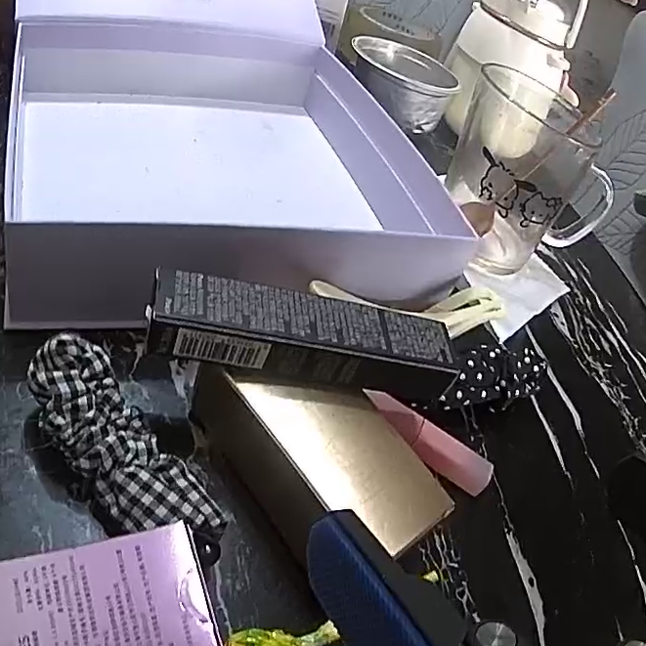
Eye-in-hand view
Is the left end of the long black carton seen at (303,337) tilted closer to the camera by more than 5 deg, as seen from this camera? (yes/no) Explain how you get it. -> Ends: left (147,307); right (457,369)
Axis, right to left (right, down, forward): [-0.93, -0.18, -0.33]
Result: Yes.
